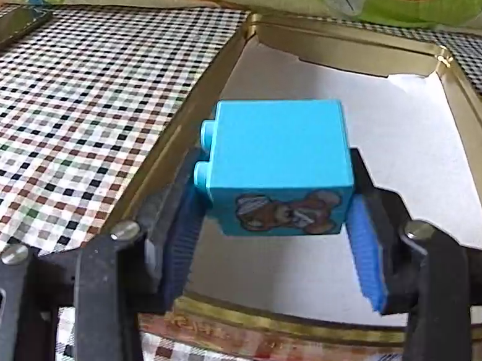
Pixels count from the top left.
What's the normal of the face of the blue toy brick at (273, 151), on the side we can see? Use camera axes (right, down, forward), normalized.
(-0.10, -0.52, -0.85)
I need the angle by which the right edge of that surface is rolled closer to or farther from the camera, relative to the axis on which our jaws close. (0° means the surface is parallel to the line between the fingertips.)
3 degrees closer
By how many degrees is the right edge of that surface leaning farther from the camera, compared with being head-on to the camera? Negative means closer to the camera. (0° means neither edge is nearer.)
-3
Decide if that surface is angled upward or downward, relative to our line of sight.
up
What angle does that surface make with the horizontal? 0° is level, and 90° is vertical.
17 degrees
